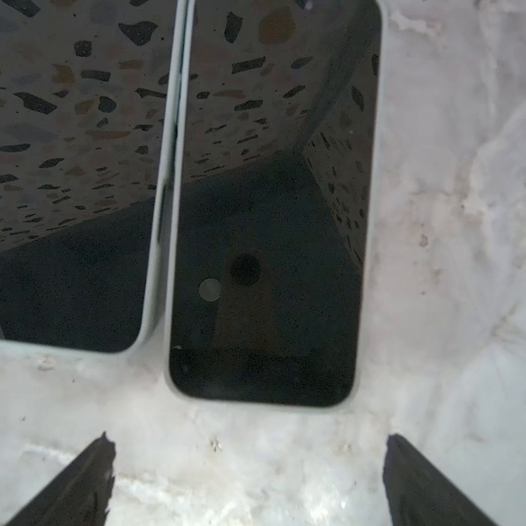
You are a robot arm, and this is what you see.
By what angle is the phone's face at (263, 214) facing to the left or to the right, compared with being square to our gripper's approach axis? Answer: 0°
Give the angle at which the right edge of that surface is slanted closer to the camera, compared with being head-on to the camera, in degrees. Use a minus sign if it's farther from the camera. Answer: -3
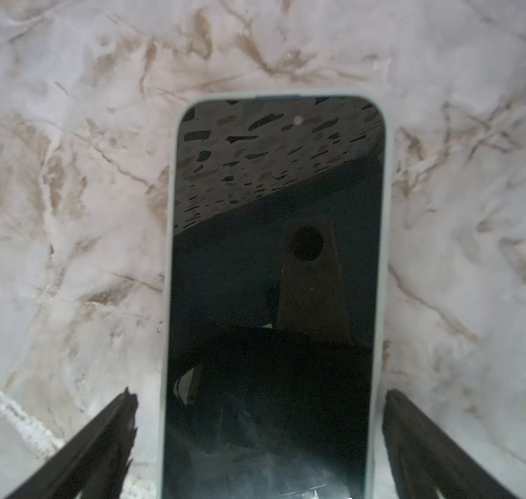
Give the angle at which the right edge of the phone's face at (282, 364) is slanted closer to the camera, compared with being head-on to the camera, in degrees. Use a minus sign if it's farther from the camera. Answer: 4
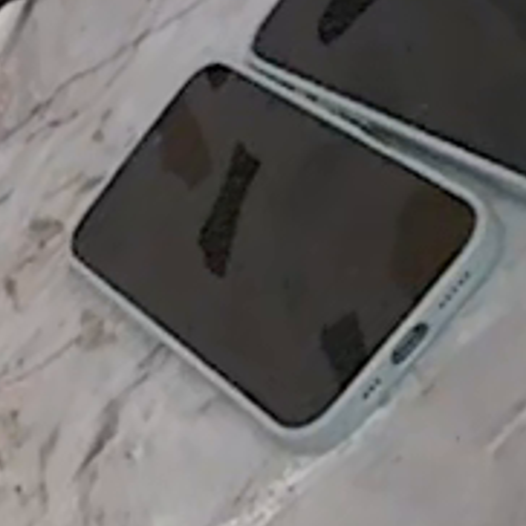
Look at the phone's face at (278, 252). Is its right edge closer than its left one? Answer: yes
